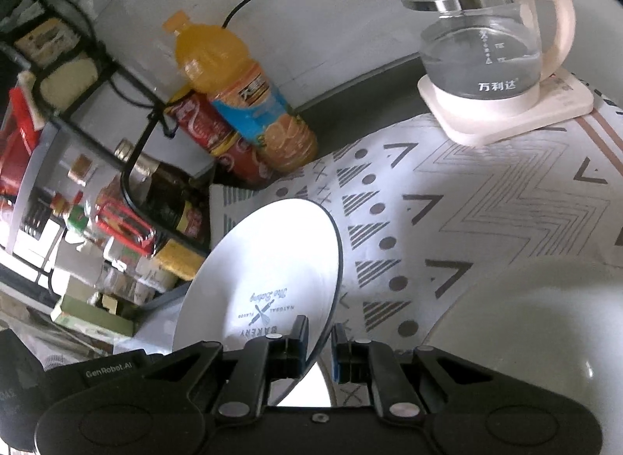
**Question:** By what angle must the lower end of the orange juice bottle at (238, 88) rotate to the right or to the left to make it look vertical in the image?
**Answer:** turn it left by 40°

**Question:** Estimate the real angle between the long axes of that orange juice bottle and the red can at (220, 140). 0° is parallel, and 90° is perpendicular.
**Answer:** 4°

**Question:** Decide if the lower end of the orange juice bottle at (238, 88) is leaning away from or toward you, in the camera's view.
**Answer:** away

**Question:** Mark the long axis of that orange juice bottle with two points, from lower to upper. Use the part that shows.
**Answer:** (302, 167) and (174, 14)

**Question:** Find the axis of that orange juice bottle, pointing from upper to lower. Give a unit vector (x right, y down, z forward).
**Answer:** [0.50, 0.57, 0.65]

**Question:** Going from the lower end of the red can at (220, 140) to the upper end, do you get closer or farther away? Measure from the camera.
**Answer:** closer

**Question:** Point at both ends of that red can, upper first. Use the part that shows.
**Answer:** (178, 97) and (263, 184)

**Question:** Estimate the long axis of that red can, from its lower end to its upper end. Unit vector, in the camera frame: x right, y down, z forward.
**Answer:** [-0.54, -0.59, -0.60]

